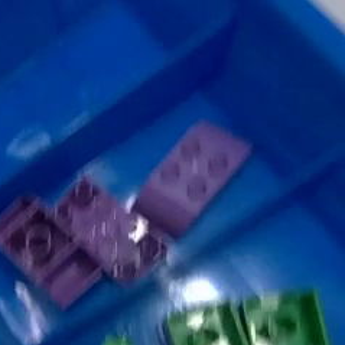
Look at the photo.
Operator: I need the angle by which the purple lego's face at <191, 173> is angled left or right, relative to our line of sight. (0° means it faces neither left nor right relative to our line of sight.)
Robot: Right by 2°
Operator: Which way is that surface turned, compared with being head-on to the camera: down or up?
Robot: Up
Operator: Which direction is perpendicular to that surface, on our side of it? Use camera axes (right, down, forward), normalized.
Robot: (0.01, -0.38, -0.93)
